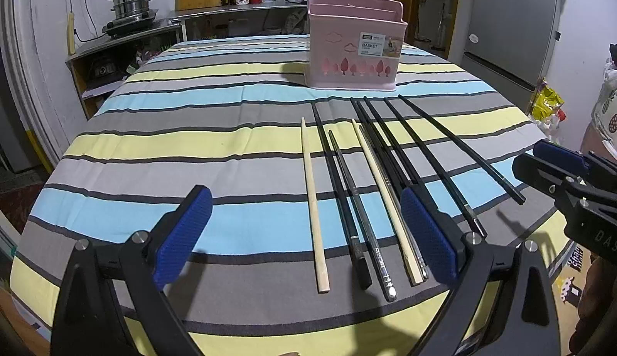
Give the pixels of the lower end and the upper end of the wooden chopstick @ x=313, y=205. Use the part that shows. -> x=324, y=292 and x=302, y=117
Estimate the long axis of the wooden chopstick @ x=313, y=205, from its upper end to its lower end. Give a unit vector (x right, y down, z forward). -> [0.09, 0.73, -0.68]
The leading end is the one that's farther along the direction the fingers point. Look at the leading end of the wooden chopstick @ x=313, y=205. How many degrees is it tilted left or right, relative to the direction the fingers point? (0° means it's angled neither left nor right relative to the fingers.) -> left by 4 deg
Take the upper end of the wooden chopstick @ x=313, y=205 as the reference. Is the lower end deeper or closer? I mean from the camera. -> closer
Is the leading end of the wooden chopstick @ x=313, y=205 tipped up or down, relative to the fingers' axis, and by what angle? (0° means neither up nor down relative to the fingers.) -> up by 18 deg
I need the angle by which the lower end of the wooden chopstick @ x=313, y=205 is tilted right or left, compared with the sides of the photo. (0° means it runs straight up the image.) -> right by 7 deg
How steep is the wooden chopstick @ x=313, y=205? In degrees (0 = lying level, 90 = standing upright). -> 1 deg
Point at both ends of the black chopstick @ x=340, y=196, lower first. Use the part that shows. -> x=367, y=288 and x=312, y=102
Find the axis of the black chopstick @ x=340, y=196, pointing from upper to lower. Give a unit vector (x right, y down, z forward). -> [0.13, 0.73, -0.67]
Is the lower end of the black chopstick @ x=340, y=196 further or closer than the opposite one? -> closer
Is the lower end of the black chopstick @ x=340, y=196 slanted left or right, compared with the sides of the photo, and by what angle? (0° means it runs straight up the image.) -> right by 16 deg
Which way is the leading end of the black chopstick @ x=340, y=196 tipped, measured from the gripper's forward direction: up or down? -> up
